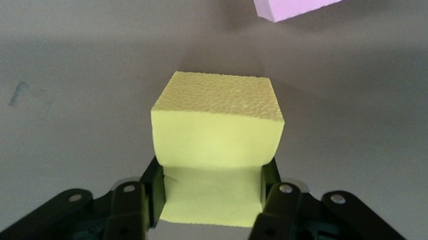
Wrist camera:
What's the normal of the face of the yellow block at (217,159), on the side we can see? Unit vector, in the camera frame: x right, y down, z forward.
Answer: x=-0.04, y=0.44, z=-0.90
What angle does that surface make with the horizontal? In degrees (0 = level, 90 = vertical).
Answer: 2 deg
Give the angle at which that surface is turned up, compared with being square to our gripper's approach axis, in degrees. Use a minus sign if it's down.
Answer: -11
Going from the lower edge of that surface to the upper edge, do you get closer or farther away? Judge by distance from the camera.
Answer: closer
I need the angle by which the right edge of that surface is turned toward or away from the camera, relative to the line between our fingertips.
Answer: 1 deg away from the camera
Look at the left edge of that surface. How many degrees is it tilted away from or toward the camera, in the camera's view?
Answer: 2 deg away from the camera
